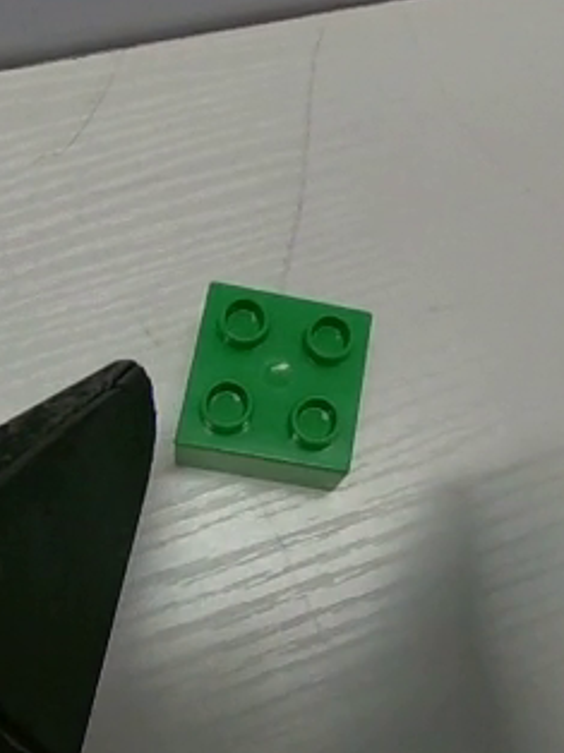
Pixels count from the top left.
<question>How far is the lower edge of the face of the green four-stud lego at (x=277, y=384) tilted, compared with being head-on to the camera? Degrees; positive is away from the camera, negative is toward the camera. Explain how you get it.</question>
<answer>Normal (right, down, forward): (0.12, -0.25, -0.96)
Result: -14</answer>
